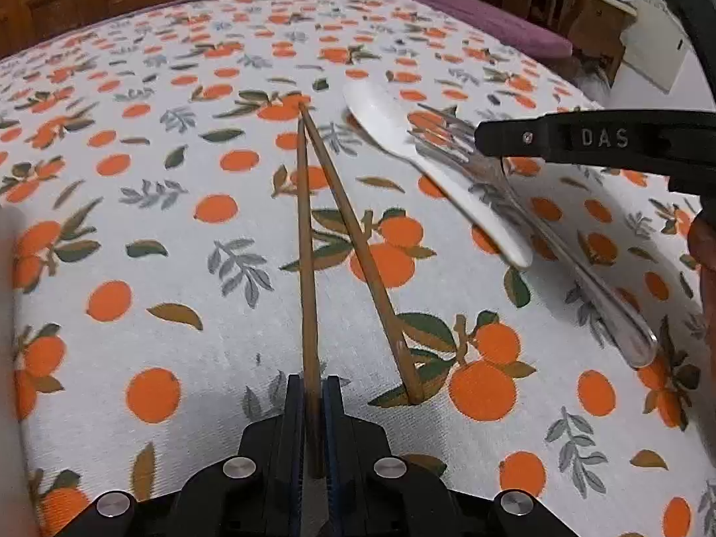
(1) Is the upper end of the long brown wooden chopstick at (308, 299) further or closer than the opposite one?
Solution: further
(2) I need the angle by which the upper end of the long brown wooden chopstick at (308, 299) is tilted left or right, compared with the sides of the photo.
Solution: 2° left
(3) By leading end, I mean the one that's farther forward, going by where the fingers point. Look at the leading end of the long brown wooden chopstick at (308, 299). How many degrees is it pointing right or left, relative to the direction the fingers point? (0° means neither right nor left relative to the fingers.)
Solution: 3° left
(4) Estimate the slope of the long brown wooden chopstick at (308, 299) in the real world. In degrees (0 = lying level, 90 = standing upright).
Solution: 1°
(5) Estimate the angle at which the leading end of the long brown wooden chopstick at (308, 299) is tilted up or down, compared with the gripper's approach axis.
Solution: 37° up
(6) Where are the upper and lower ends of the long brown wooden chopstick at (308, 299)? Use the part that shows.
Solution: (300, 120) and (316, 478)
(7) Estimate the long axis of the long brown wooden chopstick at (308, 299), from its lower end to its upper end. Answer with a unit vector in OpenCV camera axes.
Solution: (-0.11, -0.76, 0.64)
